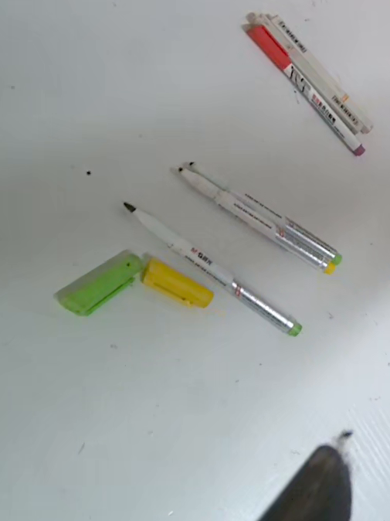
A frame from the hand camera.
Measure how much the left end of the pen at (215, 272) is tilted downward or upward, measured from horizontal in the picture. 37 degrees upward
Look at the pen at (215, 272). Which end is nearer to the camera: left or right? The left end
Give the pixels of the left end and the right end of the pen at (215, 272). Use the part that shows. (124, 202) and (297, 334)
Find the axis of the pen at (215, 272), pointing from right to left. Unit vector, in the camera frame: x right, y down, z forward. [-0.76, -0.63, -0.14]
